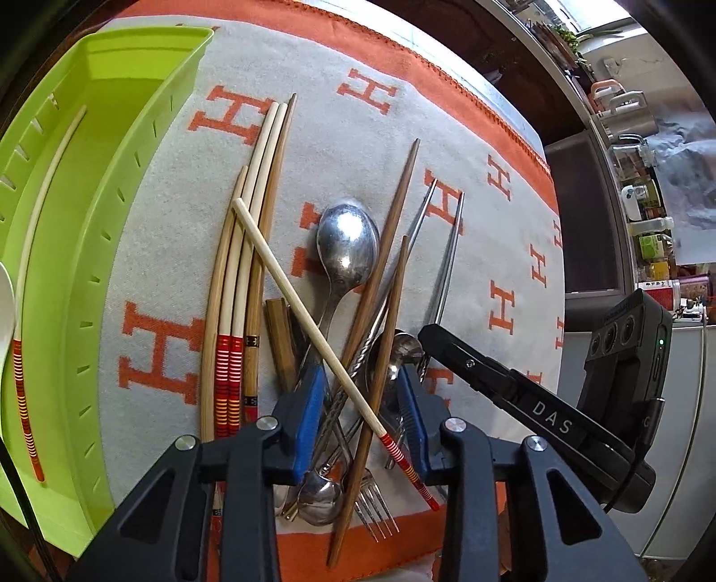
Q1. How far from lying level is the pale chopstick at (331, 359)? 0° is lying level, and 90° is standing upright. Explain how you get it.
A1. Ends: upper (236, 199); lower (438, 509)
Axis, lower to upper (right, down, forward): [-0.52, -0.86, -0.06]
Up: [0.47, -0.11, -0.88]
Result: 6 deg

